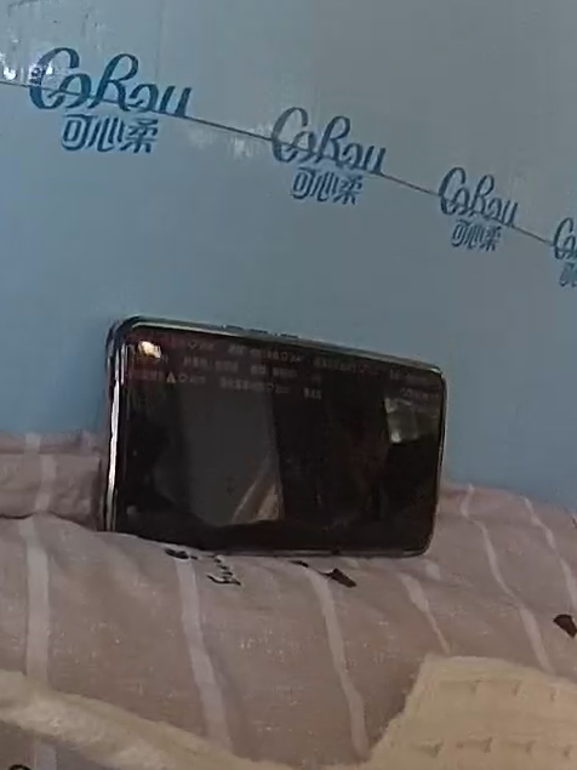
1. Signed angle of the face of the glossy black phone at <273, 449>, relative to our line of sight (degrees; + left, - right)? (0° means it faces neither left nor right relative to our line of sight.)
-39
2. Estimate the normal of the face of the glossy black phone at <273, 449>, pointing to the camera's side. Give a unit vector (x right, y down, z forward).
(0.64, -0.01, -0.77)
